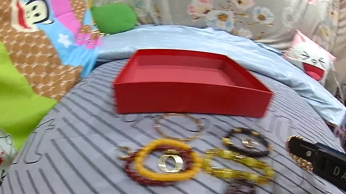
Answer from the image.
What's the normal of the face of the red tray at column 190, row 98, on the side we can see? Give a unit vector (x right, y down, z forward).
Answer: [0.04, 0.51, -0.86]
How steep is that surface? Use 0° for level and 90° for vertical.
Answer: 88 degrees
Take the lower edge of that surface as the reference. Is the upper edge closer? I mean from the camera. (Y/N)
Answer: Y
